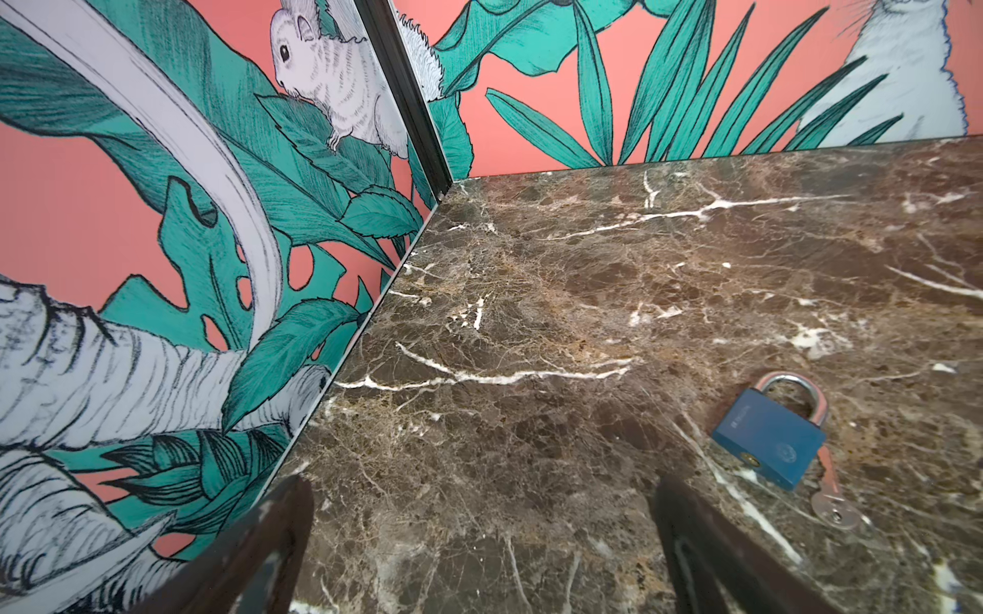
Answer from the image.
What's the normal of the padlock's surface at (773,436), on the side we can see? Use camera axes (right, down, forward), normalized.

[-0.25, -0.62, -0.74]

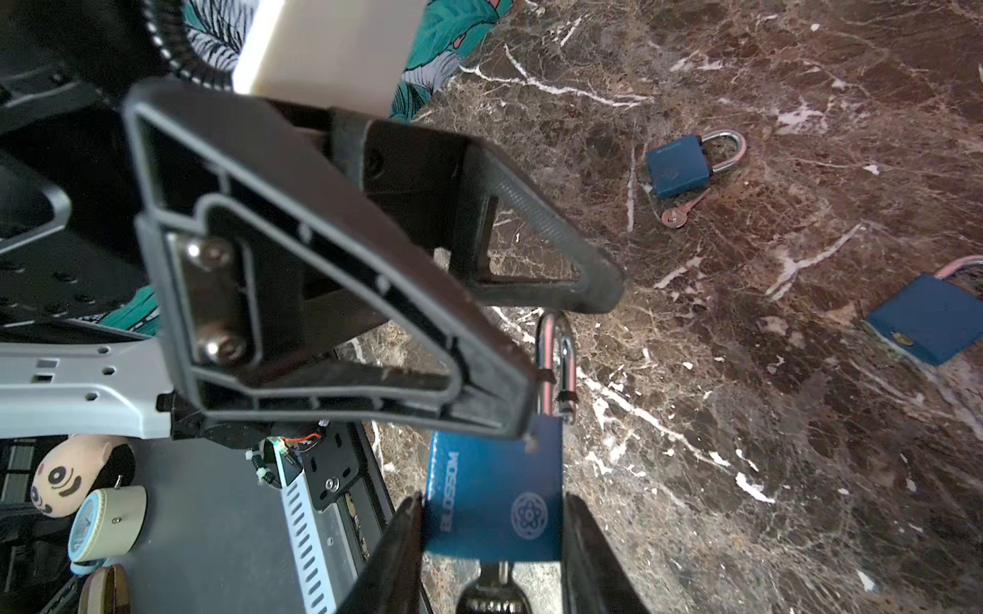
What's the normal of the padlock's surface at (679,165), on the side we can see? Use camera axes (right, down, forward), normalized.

[-0.45, -0.30, -0.84]

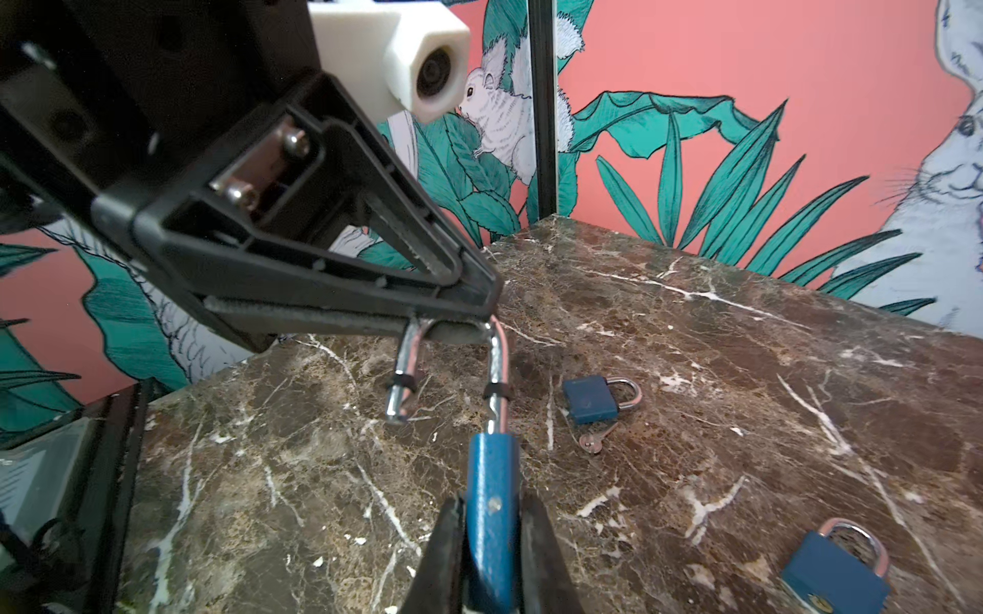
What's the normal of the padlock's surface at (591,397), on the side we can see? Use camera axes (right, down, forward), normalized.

[-0.15, -0.79, -0.59]

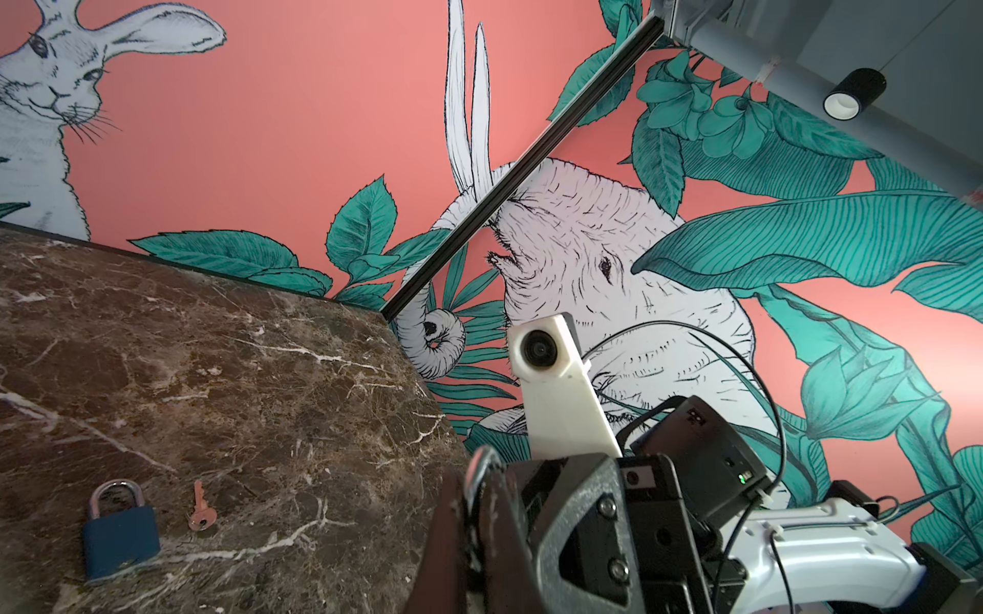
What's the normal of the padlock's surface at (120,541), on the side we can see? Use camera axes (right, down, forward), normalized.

[0.73, -0.64, -0.23]

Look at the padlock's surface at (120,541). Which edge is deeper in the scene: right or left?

the right edge

